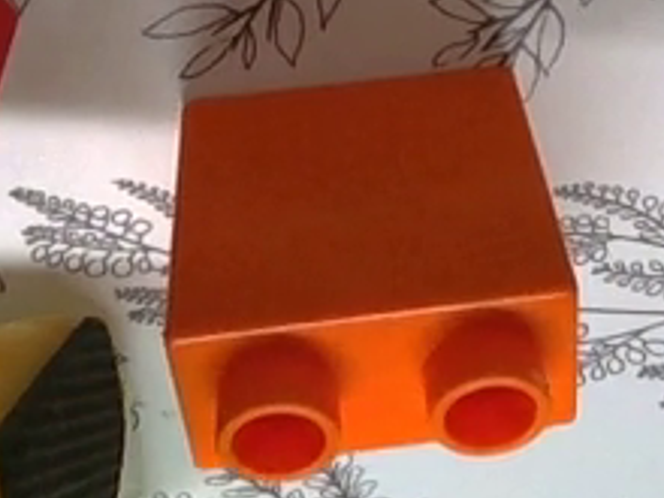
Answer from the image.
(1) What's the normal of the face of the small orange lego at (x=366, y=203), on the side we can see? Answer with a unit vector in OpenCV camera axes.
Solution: (-0.10, -0.69, -0.72)
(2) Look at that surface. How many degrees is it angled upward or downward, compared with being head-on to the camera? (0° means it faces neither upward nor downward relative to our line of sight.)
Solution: 46° up
